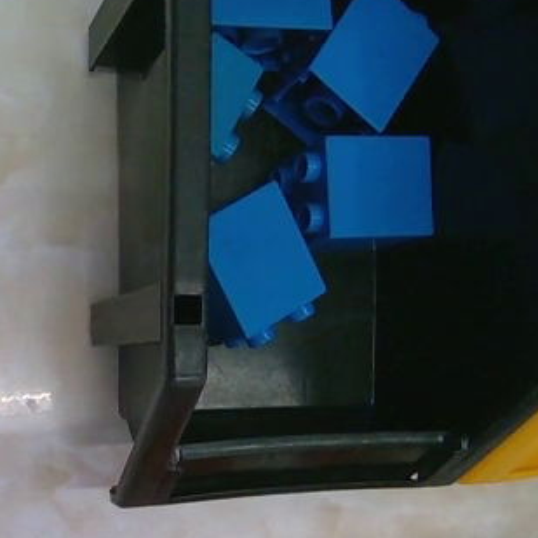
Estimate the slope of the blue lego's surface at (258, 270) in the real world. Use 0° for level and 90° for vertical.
1°

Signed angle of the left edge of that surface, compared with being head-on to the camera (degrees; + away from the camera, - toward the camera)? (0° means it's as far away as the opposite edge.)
-28

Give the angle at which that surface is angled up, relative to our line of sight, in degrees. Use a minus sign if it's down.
7

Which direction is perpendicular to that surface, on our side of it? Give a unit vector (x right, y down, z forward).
(0.48, -0.10, -0.87)

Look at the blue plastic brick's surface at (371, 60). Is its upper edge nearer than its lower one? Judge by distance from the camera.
nope

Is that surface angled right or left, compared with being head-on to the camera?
right

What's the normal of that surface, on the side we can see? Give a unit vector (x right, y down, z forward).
(0.46, -0.13, -0.88)

